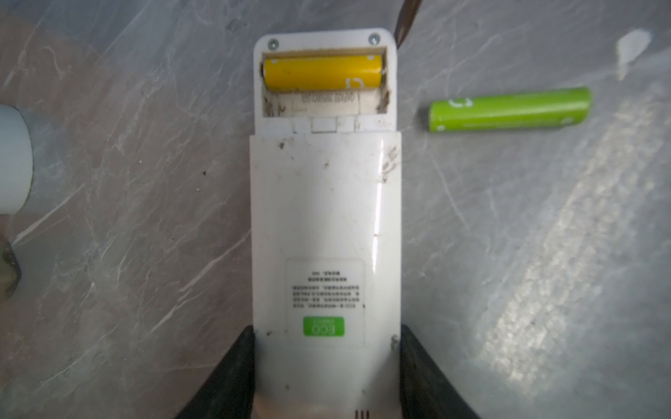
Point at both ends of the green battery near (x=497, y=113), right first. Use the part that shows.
(x=590, y=106) and (x=428, y=118)
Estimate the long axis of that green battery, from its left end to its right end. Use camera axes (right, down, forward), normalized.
[0.96, 0.04, -0.27]
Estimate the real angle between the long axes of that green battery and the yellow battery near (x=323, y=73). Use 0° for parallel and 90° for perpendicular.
13°.
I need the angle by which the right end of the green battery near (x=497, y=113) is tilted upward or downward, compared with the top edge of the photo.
4° up.
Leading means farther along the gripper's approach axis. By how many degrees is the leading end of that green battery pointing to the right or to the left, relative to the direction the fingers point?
72° left.
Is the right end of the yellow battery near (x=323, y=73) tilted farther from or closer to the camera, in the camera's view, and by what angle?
6° closer.
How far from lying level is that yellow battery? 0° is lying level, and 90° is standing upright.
16°.
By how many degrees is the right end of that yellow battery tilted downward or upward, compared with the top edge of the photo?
2° up.
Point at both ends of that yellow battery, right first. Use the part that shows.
(x=382, y=72) and (x=263, y=75)
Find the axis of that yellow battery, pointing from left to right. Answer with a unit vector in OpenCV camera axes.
[1.00, 0.02, -0.05]
